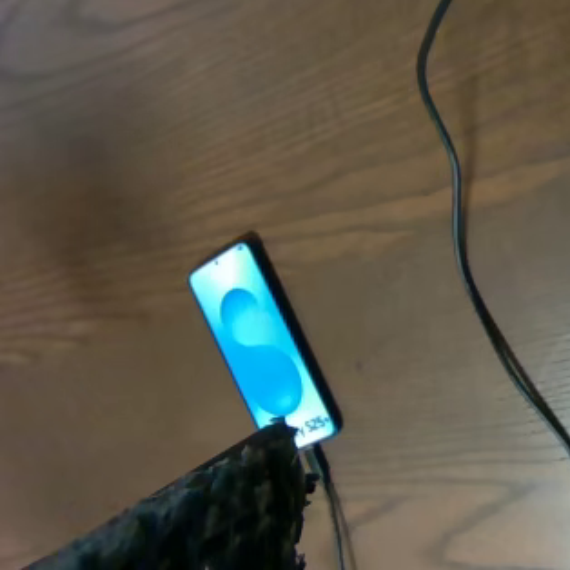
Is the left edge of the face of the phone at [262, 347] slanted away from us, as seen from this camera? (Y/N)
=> Y
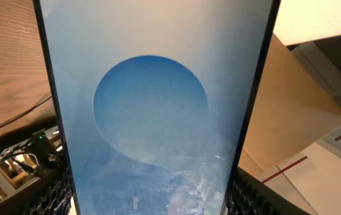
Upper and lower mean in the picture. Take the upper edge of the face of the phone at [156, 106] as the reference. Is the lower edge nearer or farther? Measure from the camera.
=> Farther.
